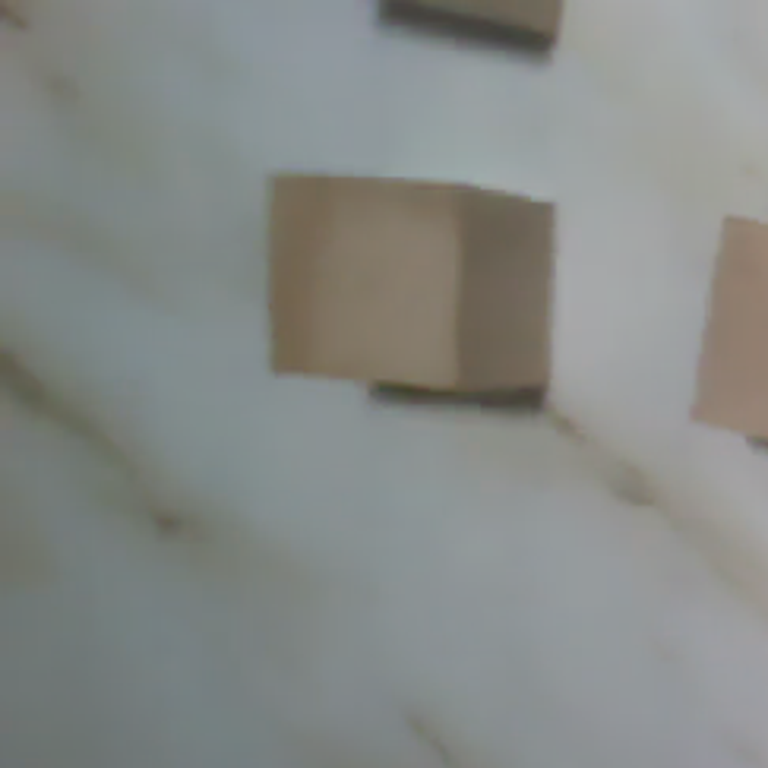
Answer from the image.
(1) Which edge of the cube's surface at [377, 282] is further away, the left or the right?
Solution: The left edge
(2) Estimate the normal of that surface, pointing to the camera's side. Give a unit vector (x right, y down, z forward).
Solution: x=-0.51, y=0.02, z=-0.86
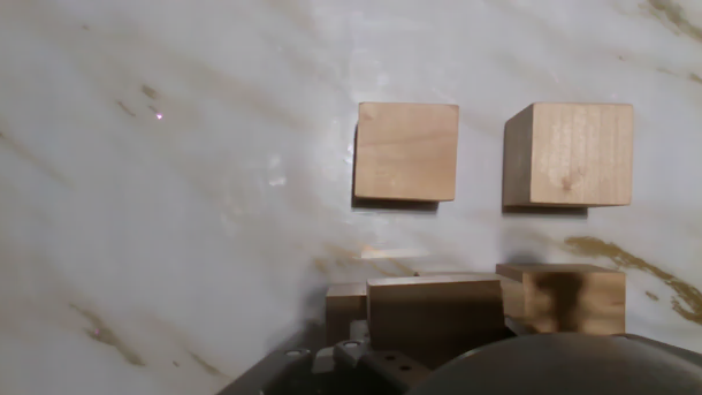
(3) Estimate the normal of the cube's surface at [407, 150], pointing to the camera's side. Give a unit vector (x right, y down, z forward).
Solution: x=-0.03, y=-0.05, z=-1.00
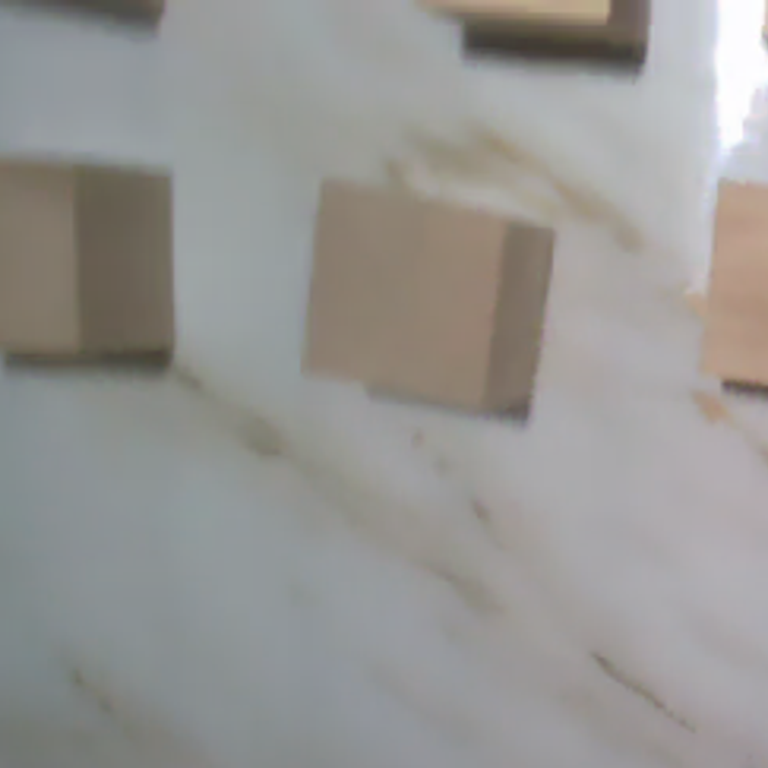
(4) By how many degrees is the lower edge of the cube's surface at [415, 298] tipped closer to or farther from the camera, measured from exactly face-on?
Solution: Farther from the camera by 2°
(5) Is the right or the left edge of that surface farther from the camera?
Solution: The left edge
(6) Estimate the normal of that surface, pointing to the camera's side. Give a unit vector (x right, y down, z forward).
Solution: x=-0.33, y=0.09, z=-0.94
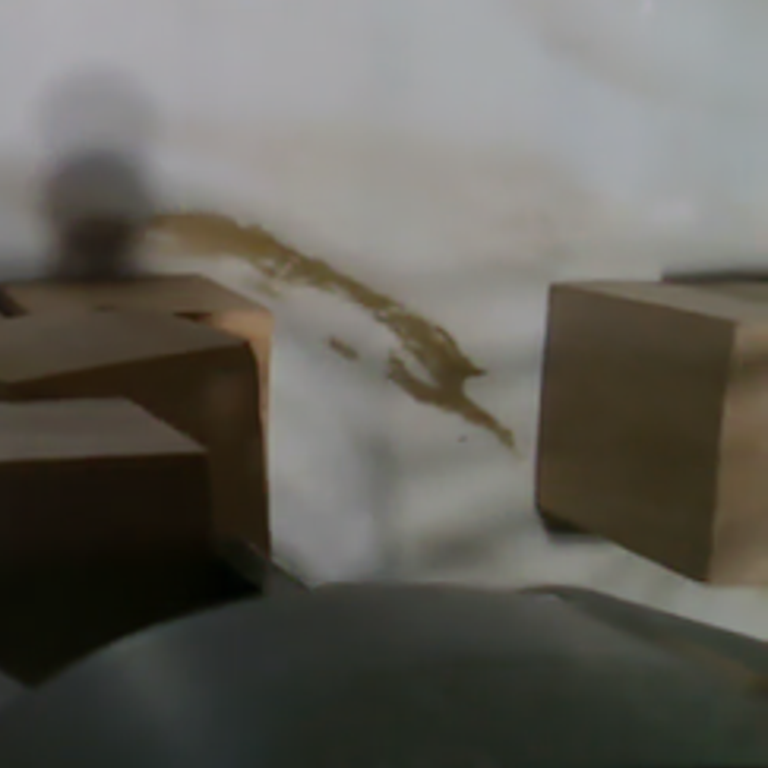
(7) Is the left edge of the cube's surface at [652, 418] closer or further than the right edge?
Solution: Further
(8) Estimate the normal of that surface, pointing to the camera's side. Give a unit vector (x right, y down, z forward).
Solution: x=-0.88, y=0.03, z=-0.47
